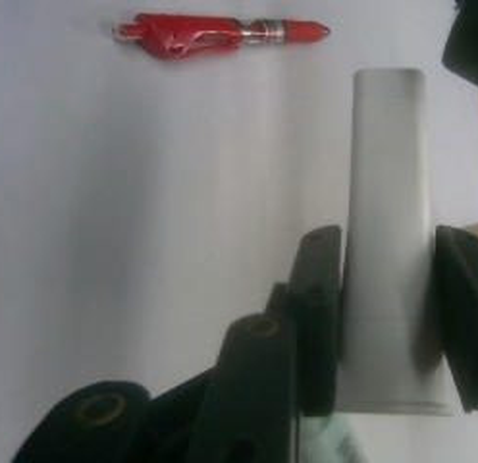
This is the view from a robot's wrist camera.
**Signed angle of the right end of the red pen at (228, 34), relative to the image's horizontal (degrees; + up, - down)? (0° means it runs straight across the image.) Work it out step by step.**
Ends: right (328, 30); left (116, 39)
Result: 2

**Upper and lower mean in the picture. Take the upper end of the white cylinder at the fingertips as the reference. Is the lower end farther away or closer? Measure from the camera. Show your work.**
Ends: lower (389, 412); upper (388, 69)
Axis, upper to lower (right, down, forward): (-0.11, 0.95, -0.31)
Result: closer

